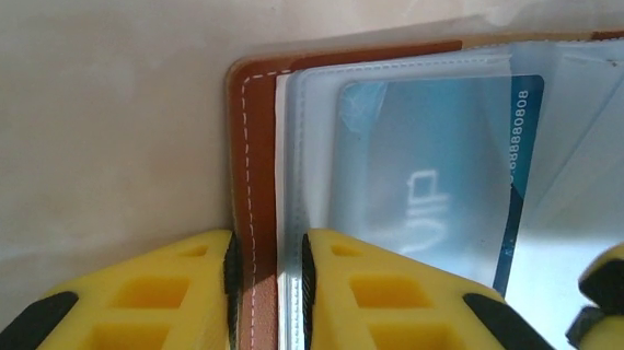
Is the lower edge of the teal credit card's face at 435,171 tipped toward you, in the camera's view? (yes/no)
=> no
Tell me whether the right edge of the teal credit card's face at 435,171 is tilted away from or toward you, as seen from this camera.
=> away
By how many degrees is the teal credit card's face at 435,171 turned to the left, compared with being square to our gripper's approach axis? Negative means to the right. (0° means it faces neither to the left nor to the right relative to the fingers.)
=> -21
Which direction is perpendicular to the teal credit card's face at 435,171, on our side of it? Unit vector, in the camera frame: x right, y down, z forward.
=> [0.44, 0.43, -0.79]
